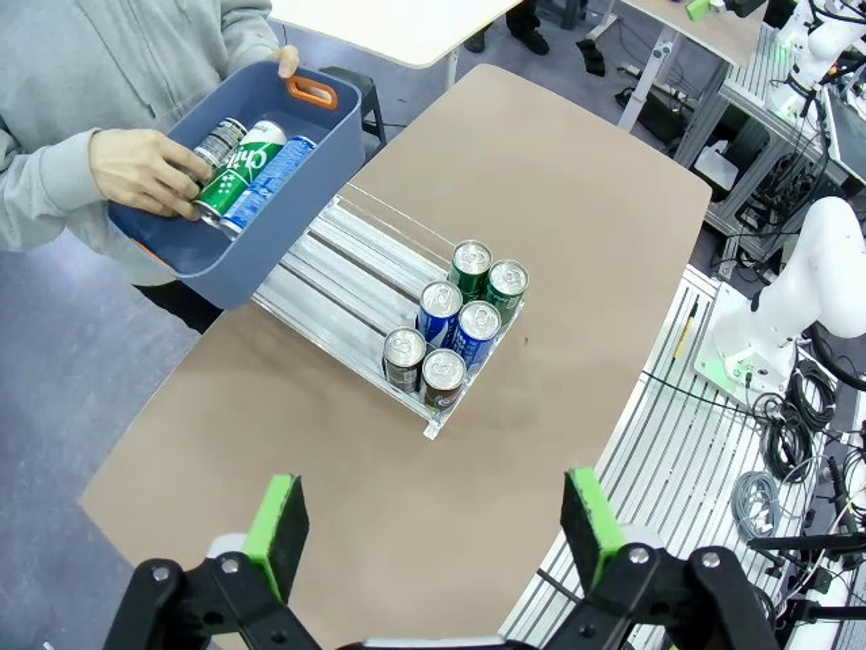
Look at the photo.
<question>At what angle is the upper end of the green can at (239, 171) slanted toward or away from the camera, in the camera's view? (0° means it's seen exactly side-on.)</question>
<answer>away from the camera by 26 degrees</answer>
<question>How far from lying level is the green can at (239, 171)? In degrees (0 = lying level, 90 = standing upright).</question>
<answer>2 degrees</answer>
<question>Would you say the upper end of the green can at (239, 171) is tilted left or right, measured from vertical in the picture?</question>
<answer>right</answer>
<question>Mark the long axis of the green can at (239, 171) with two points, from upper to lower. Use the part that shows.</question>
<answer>(277, 125) and (202, 219)</answer>
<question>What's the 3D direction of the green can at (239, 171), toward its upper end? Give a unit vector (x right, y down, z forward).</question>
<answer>[0.40, -0.83, 0.38]</answer>
